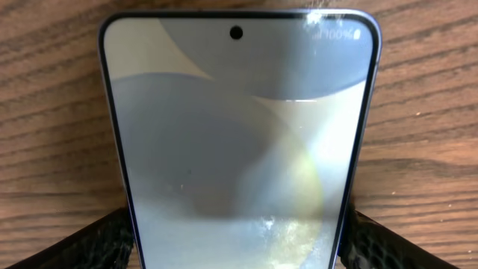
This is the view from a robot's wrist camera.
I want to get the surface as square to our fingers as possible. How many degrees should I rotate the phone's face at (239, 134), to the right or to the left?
turn it to the right by 1 degree

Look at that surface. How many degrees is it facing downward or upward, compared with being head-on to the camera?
downward by 25 degrees

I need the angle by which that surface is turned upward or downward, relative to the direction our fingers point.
upward by 1 degree

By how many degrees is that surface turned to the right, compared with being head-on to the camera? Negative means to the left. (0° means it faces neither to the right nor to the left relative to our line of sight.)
-2

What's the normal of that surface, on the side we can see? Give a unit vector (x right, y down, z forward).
[-0.03, 0.43, -0.90]

